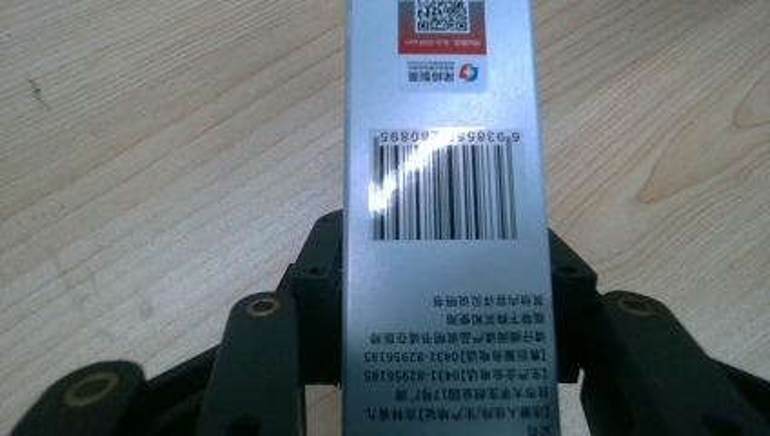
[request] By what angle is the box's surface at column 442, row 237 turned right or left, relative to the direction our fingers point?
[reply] 0°
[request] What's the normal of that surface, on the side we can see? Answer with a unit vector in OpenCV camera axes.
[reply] x=0.00, y=-0.17, z=-0.99
